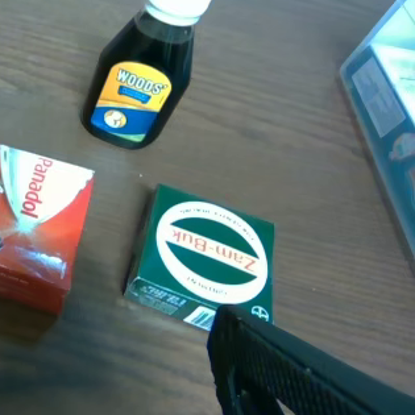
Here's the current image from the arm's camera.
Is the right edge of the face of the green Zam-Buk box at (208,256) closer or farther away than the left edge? farther away
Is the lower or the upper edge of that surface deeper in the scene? the upper edge
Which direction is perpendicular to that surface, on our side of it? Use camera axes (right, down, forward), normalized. [0.42, -0.53, -0.73]
